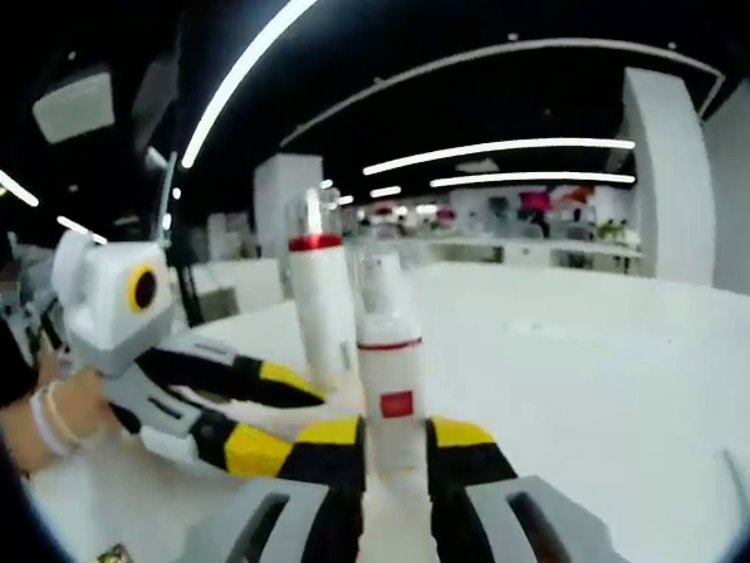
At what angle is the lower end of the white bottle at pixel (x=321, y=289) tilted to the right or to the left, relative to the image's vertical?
8 deg right.
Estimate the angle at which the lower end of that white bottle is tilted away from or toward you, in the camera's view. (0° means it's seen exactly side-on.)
8 deg away.
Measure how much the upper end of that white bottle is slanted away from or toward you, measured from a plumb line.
4 deg away.
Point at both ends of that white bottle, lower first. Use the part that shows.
(x=338, y=389) and (x=311, y=188)
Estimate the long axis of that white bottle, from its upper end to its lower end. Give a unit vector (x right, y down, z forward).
x=0.11, y=0.99, z=0.11
